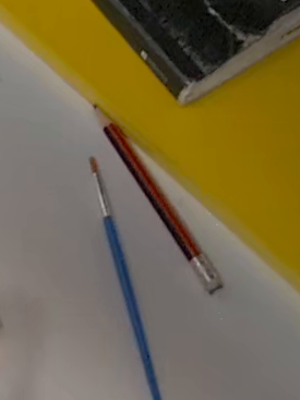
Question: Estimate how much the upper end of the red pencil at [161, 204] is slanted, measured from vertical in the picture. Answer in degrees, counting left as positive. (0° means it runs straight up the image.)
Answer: 33

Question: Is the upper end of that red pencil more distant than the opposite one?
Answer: yes

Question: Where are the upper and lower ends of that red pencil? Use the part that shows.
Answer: [105, 120] and [217, 290]

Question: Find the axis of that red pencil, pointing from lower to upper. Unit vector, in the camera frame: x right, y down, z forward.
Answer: x=-0.54, y=-0.78, z=0.31

